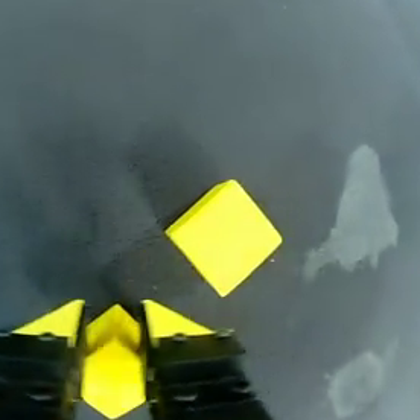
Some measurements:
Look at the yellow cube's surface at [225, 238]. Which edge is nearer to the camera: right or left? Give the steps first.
Normal (right, down, forward): [0.20, 0.00, -0.98]
Result: Left.
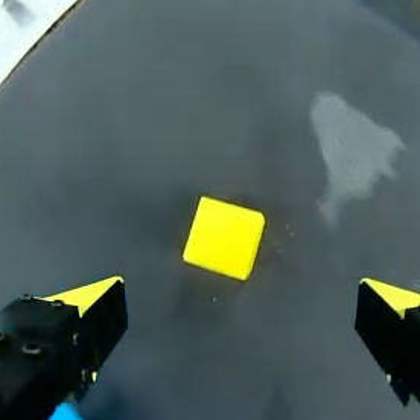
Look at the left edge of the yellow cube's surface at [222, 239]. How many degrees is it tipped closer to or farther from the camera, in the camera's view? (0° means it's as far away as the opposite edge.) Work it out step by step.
Normal (right, down, forward): [-0.21, -0.14, -0.97]
Result: 10° farther.
